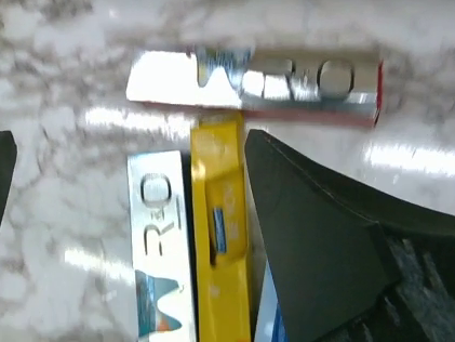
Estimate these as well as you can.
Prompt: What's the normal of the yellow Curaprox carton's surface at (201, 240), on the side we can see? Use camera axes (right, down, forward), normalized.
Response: [-0.19, -0.05, -0.98]

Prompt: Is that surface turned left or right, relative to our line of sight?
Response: Left

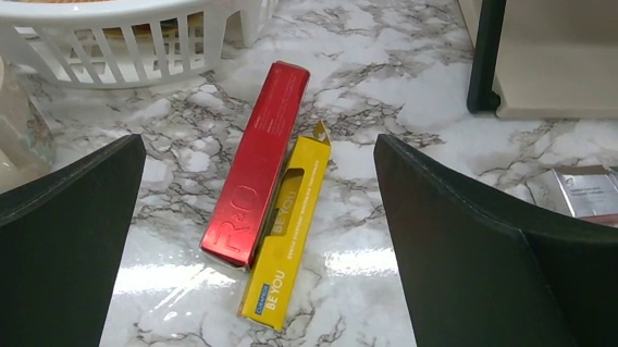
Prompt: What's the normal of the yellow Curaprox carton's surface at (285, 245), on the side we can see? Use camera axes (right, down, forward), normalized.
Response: [0.16, -0.29, -0.94]

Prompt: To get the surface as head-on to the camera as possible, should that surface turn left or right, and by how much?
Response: Turn it 7° left

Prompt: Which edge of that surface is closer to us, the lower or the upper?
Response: The lower edge

